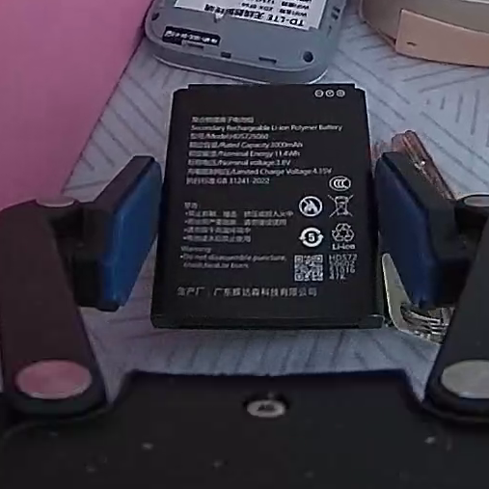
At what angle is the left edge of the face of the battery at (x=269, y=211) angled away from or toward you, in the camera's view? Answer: 2 degrees away
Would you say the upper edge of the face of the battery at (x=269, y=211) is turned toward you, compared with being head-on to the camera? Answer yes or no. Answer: no
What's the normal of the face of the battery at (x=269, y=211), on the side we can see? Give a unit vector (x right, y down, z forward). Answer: [-0.07, -0.37, -0.93]
